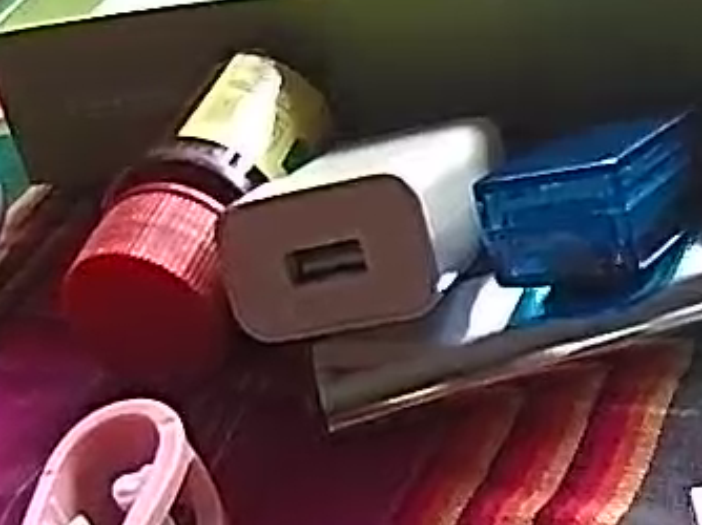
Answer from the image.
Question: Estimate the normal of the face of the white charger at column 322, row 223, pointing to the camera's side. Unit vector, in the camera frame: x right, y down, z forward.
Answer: x=-0.37, y=0.30, z=-0.88

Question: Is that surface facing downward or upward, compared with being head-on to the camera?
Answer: downward

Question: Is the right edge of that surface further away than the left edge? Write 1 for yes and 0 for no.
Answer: 0

